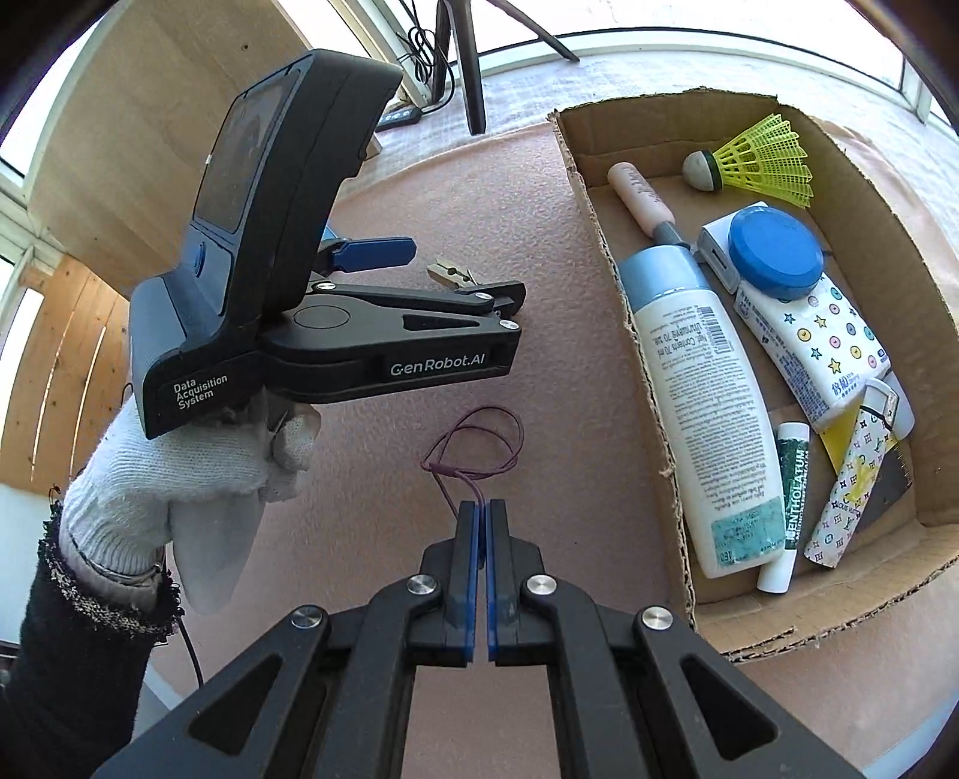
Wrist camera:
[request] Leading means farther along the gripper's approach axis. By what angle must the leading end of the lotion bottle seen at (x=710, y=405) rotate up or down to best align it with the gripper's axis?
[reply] turn it down by 57 degrees
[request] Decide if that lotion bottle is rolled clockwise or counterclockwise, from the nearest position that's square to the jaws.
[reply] counterclockwise
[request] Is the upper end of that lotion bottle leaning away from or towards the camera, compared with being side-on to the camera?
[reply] away
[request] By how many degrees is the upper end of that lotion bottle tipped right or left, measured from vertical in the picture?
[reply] left by 16 degrees
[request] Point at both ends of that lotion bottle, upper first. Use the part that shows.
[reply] (x=648, y=247) and (x=742, y=571)
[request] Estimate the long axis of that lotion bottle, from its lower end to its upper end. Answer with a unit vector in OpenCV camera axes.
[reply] (-0.13, -0.92, 0.37)
